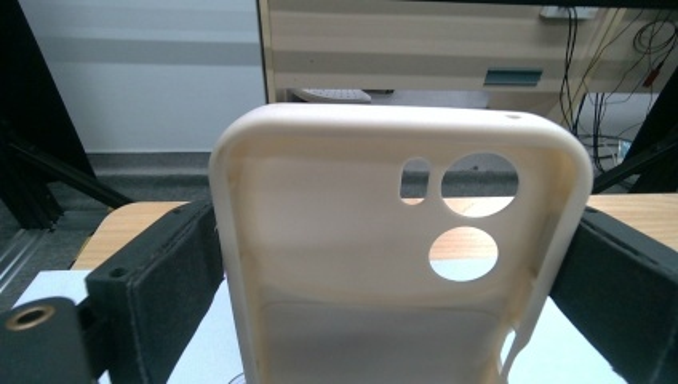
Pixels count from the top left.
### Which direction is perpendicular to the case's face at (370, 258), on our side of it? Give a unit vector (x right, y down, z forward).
[-0.03, 0.45, -0.89]

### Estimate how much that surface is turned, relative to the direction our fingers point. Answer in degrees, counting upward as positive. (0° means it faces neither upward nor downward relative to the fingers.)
-9

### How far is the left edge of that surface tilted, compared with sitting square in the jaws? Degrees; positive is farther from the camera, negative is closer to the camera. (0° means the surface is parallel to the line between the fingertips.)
1

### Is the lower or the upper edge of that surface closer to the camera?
upper

